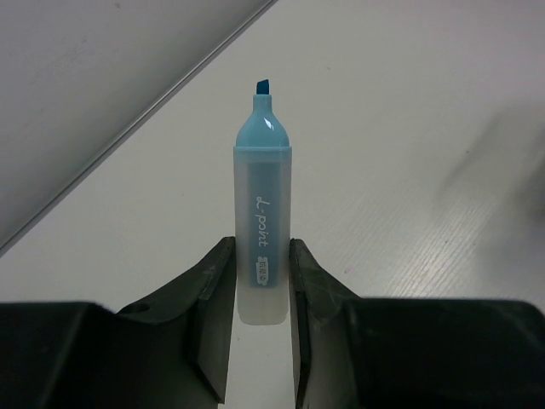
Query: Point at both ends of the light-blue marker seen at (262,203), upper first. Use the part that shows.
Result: (262,80) and (262,324)
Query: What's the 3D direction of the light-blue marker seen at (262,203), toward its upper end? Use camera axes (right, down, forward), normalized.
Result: [0.01, -0.96, -0.27]
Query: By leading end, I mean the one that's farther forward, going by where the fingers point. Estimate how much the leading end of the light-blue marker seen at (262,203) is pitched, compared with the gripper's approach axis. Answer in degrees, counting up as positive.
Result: 55
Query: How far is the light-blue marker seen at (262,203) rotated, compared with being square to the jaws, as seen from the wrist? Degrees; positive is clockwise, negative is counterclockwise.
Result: 1
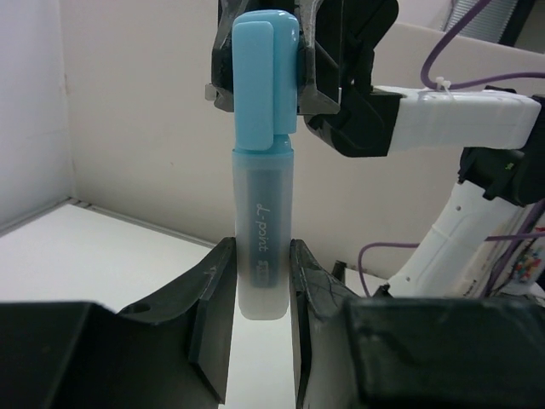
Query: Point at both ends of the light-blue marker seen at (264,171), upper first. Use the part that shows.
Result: (268,10) and (260,319)
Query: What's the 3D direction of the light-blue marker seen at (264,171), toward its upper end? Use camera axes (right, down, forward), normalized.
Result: [0.03, -0.93, -0.37]
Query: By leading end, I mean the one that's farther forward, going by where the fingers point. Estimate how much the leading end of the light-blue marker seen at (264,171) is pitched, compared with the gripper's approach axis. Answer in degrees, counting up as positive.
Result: 62
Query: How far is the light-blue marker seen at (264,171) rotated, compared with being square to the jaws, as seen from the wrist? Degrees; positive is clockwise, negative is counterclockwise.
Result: 3
